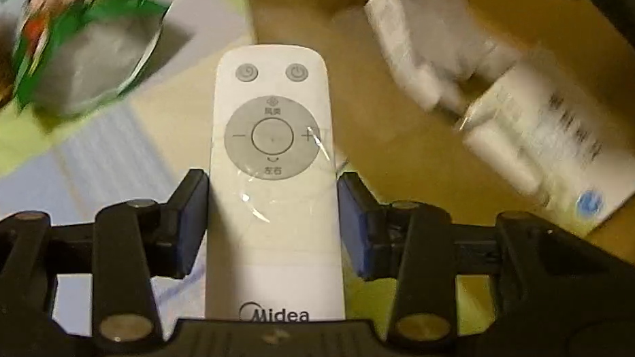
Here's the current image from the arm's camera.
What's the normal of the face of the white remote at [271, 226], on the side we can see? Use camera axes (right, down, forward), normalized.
(0.03, -0.40, -0.92)
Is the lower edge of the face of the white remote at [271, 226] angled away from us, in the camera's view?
nope
